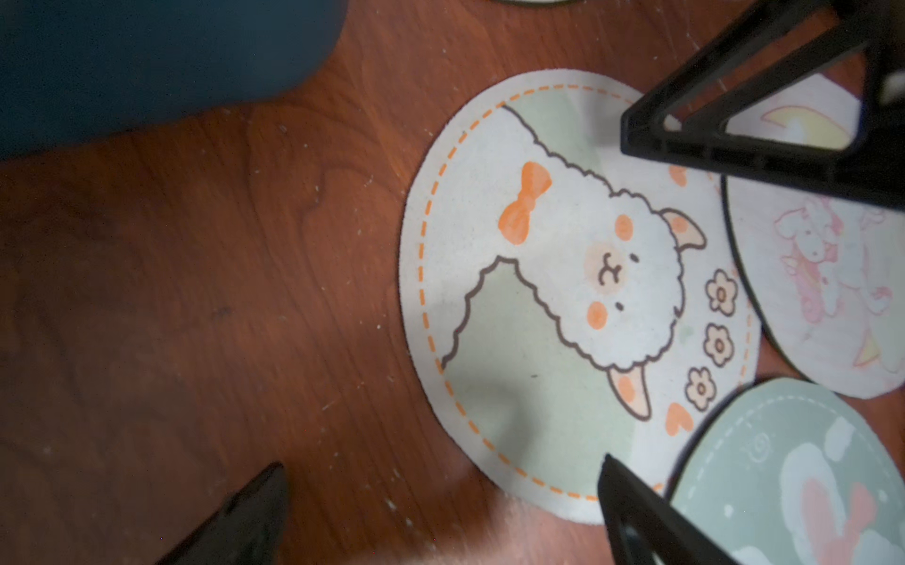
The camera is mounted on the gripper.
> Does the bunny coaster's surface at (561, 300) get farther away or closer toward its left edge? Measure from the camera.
closer
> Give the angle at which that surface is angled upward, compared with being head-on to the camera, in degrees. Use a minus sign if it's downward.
7
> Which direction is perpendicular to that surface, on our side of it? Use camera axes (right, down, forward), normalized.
[0.27, -0.15, -0.95]
